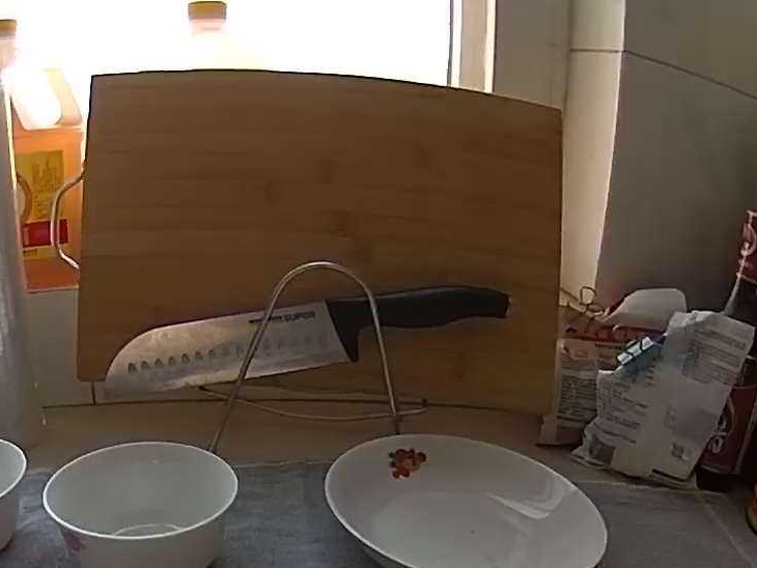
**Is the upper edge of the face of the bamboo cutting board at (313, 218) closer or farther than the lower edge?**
farther

